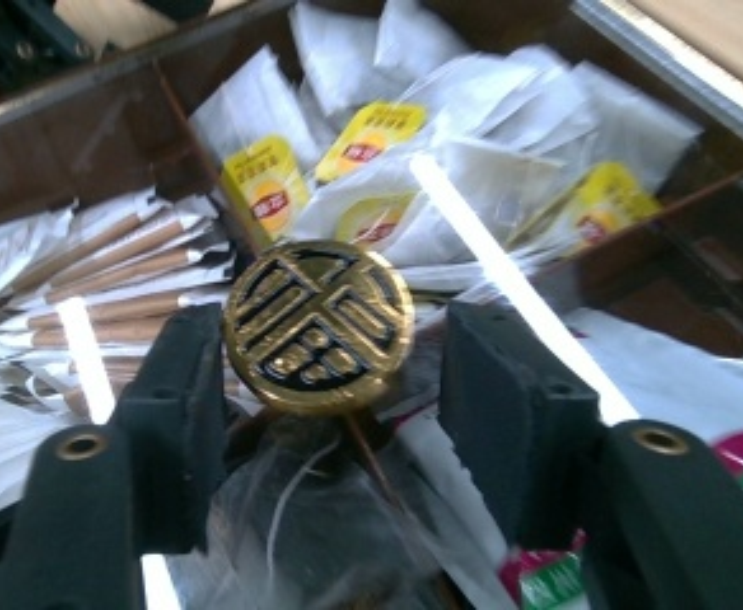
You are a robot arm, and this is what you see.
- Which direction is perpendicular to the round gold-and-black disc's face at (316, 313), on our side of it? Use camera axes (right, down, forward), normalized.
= [-0.06, -0.44, -0.90]
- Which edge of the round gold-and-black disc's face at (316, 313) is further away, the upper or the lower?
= Upper
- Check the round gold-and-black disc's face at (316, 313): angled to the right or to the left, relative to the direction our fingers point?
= Left
